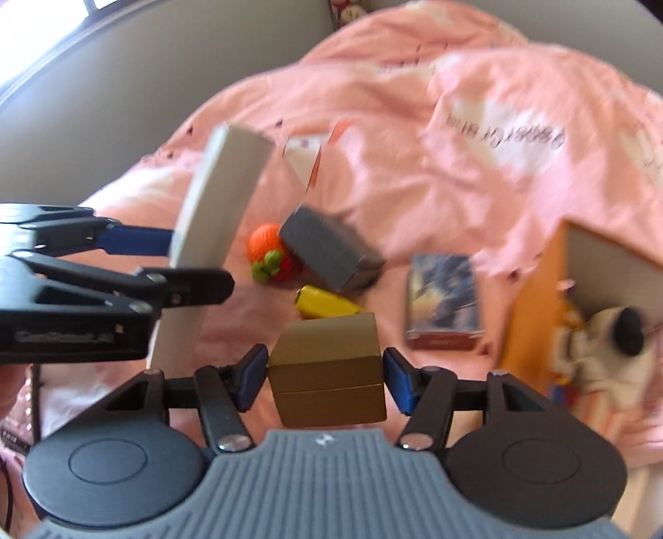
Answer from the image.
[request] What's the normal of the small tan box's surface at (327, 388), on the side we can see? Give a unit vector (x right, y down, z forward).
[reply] x=-0.06, y=0.22, z=-0.97
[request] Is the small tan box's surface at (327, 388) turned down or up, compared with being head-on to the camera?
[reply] down
